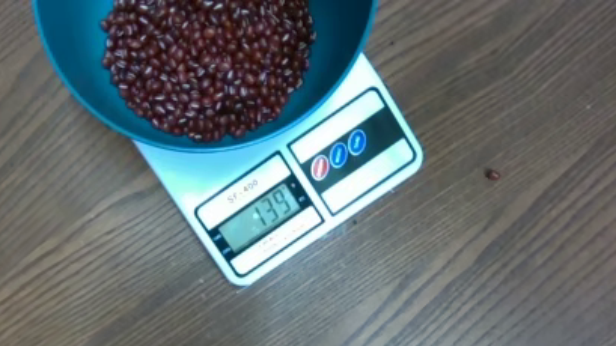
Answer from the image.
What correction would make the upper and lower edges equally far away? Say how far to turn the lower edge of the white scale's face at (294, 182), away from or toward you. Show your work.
Normal (right, down, forward): (0.21, -0.06, -0.98)
Result: Turn it 2 degrees away from me.
